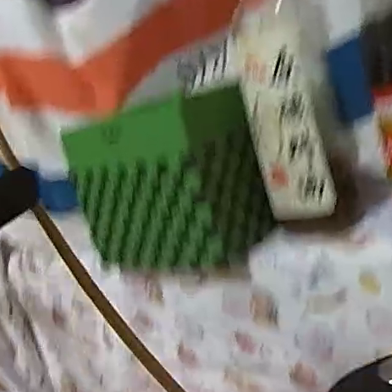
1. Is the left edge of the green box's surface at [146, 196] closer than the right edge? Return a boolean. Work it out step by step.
Normal (right, down, forward): x=-0.62, y=0.37, z=-0.70
Result: False
